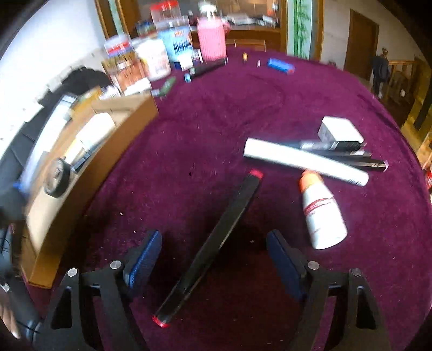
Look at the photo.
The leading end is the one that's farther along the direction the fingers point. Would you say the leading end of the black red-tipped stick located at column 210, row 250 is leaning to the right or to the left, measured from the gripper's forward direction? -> to the right
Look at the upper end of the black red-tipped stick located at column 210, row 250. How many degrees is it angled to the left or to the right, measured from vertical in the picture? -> to the right by 33°
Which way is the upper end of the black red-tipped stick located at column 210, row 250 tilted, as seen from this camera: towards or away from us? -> away from us
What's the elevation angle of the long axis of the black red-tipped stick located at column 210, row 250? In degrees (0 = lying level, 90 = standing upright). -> 2°
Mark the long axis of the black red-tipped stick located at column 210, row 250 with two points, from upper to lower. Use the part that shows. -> column 257, row 171 and column 157, row 324
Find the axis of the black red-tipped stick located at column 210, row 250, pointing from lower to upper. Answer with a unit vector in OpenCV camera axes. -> x=0.52, y=-0.70, z=0.50
